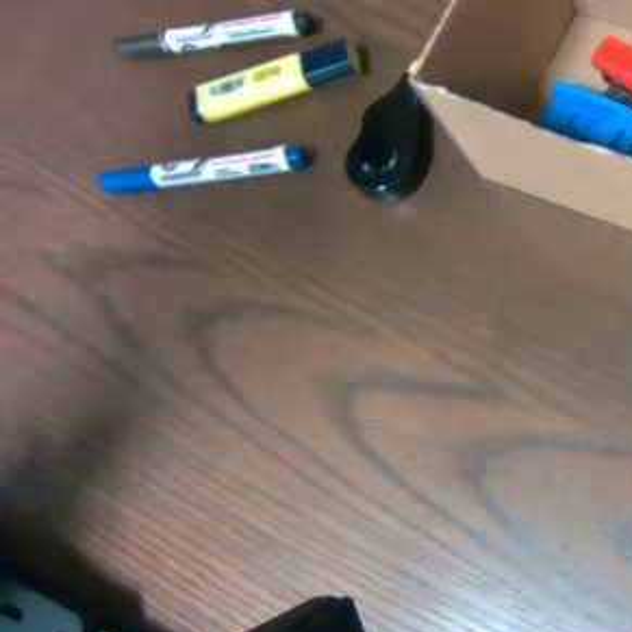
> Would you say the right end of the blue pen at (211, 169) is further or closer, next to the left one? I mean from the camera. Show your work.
Ends: right (310, 155); left (97, 185)
Axis, left to right (right, down, forward): [0.84, -0.13, -0.53]
Result: closer
